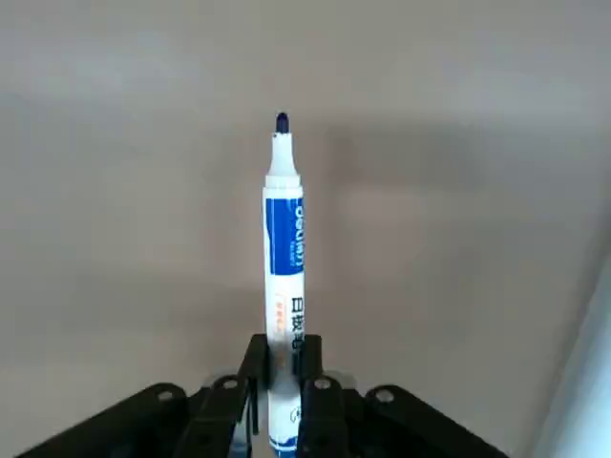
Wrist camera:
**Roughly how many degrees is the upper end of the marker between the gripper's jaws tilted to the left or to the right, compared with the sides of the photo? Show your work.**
Ends: upper (283, 113); lower (285, 457)
Result: 0°

